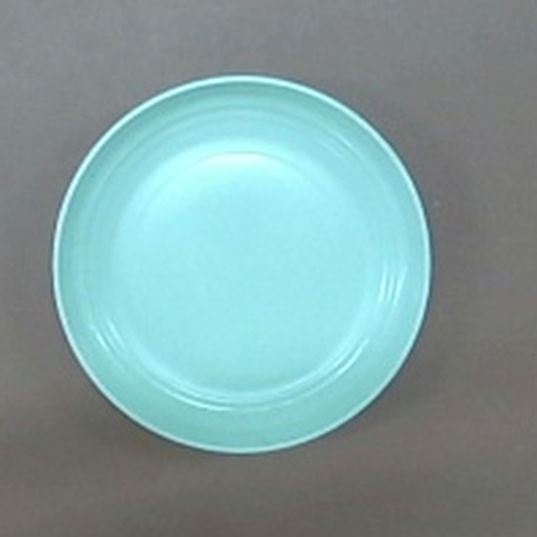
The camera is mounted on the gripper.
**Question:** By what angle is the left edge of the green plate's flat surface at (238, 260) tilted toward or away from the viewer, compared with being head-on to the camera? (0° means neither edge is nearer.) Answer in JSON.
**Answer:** {"direction": "toward", "degrees": 2}

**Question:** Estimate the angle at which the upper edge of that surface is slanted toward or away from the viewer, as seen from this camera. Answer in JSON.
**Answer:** {"direction": "toward", "degrees": 5}

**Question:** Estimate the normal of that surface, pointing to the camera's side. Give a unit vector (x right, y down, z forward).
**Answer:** [0.06, 0.09, -0.99]

